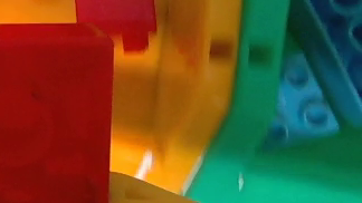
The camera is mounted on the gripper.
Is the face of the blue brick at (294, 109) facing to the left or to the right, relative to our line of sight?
right
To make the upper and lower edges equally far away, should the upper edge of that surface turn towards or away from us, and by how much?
0 degrees
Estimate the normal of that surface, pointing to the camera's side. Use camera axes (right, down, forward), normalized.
[0.22, -0.01, -0.97]
